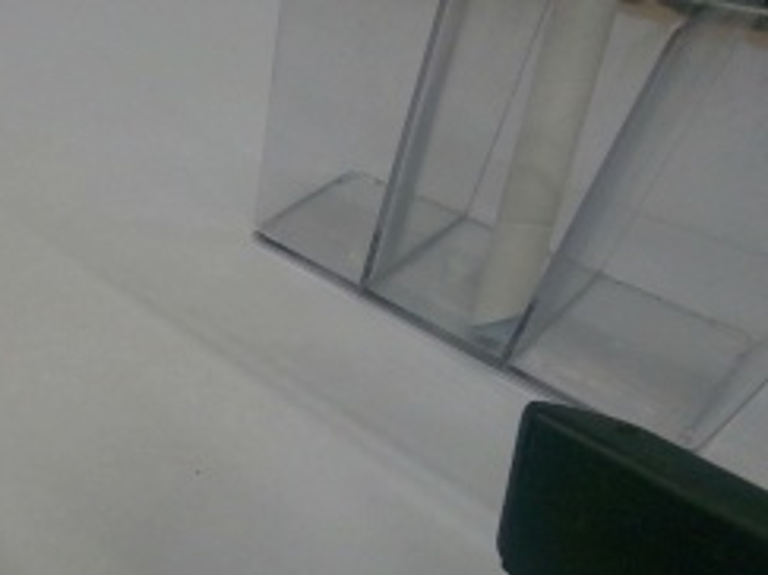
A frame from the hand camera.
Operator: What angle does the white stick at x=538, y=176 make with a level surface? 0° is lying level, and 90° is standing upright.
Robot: 81 degrees
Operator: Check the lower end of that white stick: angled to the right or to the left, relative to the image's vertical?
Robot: left
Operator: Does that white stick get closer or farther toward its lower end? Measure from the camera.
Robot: farther
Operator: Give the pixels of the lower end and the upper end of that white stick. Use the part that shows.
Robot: x=497, y=327 and x=586, y=0
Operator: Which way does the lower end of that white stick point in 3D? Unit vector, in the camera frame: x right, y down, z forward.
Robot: [-0.08, 0.82, 0.56]
